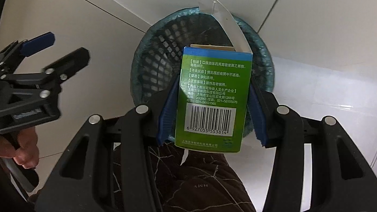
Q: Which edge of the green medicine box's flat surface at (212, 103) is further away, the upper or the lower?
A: Lower.
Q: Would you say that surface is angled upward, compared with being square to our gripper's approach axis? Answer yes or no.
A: Yes.
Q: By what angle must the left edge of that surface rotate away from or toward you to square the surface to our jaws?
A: Turn it toward me by 3°.
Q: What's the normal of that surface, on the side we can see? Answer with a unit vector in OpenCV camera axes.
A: (-0.19, 0.23, -0.95)
